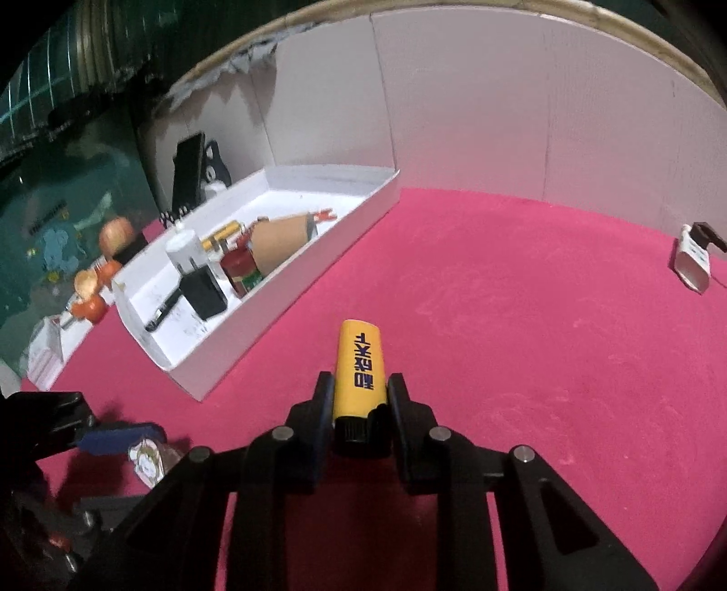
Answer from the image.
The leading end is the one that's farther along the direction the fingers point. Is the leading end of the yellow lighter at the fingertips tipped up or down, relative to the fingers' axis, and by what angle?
21 deg up
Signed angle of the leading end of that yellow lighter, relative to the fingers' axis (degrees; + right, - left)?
-1
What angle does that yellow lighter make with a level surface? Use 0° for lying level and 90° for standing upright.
9 deg
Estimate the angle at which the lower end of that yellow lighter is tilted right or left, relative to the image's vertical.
1 deg right
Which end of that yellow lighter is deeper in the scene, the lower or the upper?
upper
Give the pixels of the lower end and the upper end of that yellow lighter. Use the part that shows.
(363, 457) and (359, 319)
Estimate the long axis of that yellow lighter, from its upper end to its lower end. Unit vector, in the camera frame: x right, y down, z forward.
(0.03, 0.55, -0.83)
